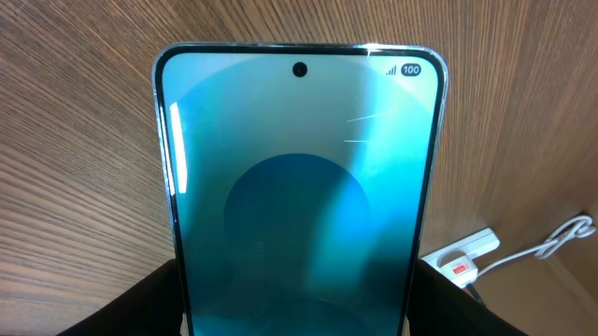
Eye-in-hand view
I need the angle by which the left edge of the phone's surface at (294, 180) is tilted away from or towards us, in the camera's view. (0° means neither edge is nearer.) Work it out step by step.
Normal (right, down, forward): [-0.02, 0.30, -0.95]
Result: 2° away
